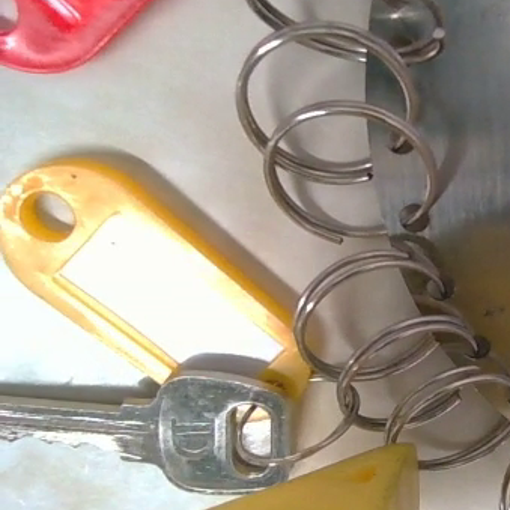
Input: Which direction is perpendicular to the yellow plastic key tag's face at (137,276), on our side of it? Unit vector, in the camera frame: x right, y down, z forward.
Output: [-0.18, 0.37, -0.91]
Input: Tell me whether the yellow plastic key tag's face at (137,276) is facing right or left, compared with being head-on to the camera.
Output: left
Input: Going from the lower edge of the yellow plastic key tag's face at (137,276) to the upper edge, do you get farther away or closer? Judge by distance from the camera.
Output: closer
